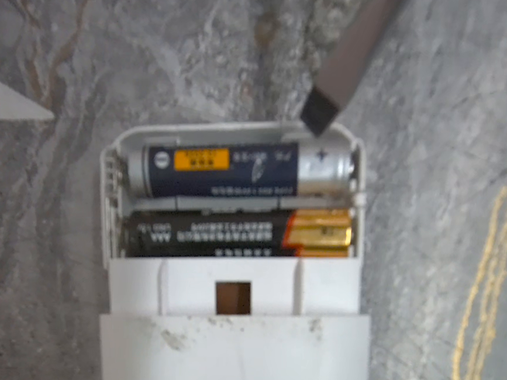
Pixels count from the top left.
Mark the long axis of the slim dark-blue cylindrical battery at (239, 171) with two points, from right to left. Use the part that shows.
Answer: (353, 169) and (127, 173)
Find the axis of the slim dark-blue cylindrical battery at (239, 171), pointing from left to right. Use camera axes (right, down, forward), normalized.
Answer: (1.00, -0.01, 0.03)
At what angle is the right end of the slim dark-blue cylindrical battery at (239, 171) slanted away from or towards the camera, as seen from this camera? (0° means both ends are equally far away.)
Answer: 0°.
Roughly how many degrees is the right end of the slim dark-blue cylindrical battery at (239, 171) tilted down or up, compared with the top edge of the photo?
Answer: Up by 1°.
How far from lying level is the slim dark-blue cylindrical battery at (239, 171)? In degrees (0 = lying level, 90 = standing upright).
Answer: 2°.
